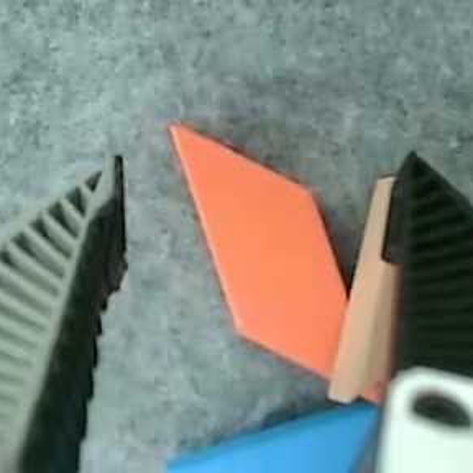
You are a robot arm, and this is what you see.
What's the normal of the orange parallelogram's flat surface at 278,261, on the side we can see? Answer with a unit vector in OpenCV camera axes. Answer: x=0.01, y=0.10, z=-0.99
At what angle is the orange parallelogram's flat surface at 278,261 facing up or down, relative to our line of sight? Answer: Down by 8 degrees.
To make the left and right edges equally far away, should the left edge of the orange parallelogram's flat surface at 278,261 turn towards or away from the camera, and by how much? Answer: Turn it away from the camera by 4 degrees.
